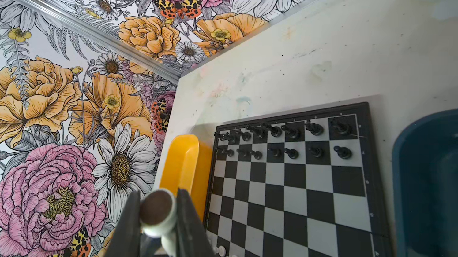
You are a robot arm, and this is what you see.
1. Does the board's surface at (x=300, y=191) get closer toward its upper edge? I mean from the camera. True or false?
false
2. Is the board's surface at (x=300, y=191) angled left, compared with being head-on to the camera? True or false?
true
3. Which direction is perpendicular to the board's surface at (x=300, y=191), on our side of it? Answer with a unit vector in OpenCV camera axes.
(-0.69, -0.31, -0.65)
